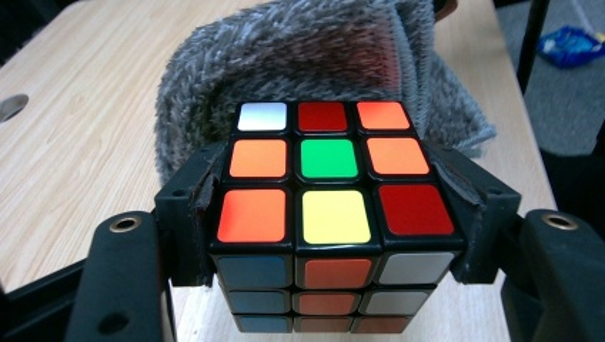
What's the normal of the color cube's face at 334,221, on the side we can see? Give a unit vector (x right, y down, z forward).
[-0.01, -0.64, -0.77]

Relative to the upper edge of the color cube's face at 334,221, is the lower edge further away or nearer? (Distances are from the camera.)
Nearer.

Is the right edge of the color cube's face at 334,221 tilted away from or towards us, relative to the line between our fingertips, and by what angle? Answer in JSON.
{"direction": "none", "degrees": 0}

